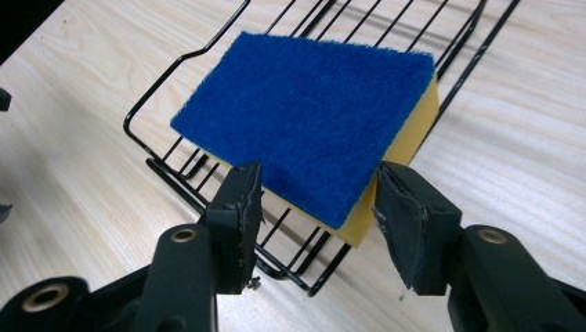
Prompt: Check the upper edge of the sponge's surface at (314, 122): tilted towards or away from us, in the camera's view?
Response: Away.

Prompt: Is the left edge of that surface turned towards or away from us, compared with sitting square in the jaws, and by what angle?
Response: Away by 21 degrees.

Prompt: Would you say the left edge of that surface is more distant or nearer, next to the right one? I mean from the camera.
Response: More distant.

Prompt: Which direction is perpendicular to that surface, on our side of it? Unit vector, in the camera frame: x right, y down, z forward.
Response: (-0.35, -0.35, -0.87)

